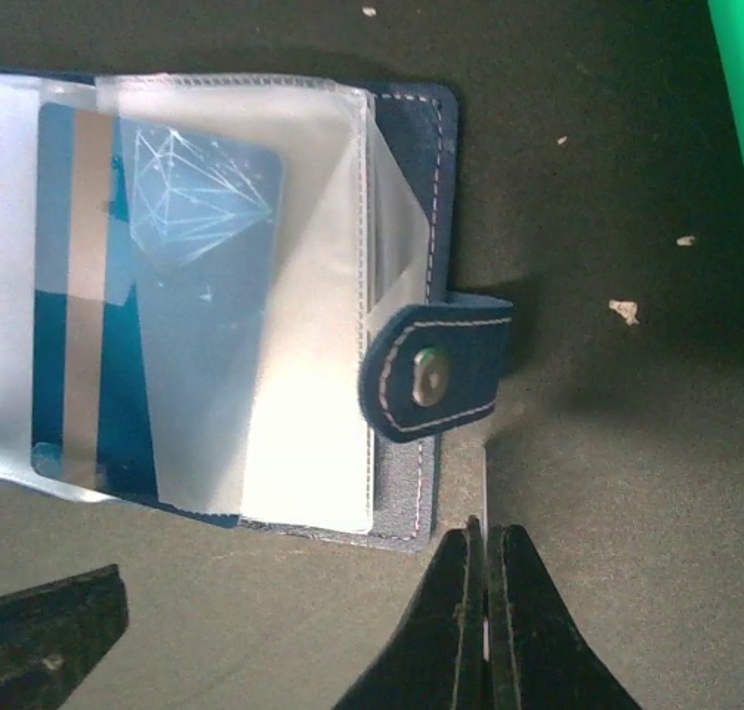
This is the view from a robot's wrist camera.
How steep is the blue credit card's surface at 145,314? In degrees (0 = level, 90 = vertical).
1 deg

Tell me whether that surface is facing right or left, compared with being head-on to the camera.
left

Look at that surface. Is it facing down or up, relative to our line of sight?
down

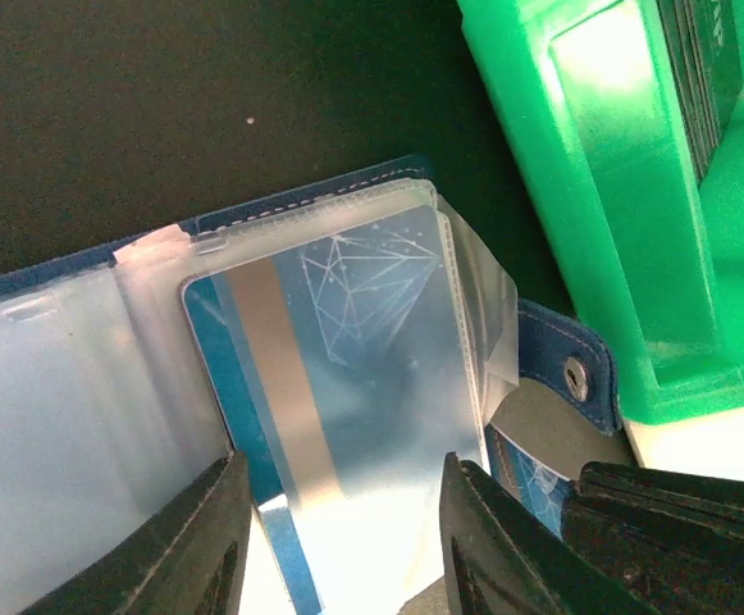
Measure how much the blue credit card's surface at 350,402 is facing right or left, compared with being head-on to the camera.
right by 32 deg

